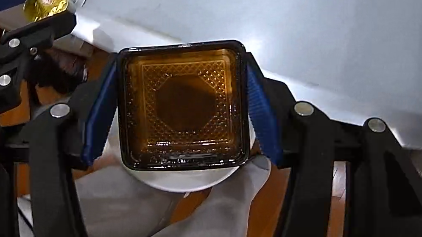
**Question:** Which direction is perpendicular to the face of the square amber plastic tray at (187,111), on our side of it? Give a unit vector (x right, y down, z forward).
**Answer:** (0.01, 0.11, -0.99)

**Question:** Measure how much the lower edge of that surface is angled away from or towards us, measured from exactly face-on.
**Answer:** 5° away

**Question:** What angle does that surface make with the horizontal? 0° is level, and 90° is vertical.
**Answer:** 12°

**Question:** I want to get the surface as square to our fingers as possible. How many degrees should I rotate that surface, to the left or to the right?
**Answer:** Turn it 7° right

